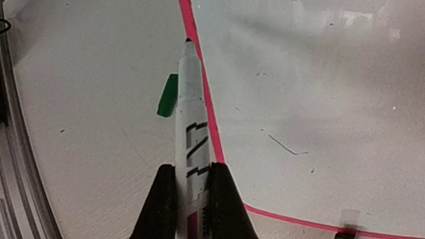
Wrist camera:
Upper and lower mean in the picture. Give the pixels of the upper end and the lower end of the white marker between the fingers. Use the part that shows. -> <190, 39> and <193, 238>
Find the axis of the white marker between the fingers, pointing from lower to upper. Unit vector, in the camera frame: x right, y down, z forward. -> x=-0.06, y=-0.79, z=0.61
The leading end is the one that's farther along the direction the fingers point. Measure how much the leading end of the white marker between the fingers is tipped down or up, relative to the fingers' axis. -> 6° up
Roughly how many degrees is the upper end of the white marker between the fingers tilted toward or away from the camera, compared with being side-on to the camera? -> 38° away
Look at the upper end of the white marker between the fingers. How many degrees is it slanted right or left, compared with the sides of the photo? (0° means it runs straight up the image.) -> 1° left
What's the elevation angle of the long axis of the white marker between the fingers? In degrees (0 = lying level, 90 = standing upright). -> 21°
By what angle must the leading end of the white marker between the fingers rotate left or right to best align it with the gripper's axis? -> turn it 1° right
